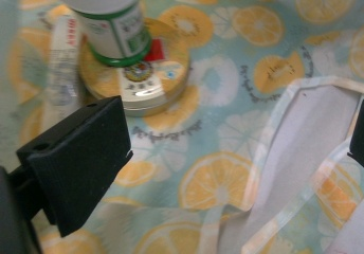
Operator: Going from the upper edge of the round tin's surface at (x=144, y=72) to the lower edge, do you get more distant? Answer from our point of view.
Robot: Nope
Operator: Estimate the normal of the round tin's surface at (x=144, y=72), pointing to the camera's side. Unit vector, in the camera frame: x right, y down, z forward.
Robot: [-0.05, -0.39, -0.92]
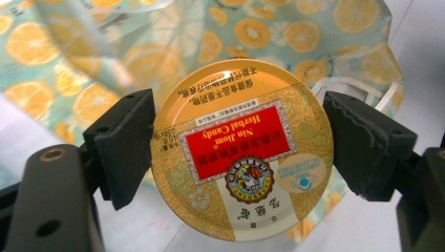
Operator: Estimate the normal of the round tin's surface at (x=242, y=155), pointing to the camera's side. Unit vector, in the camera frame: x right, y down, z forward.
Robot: [-0.02, 0.04, -1.00]
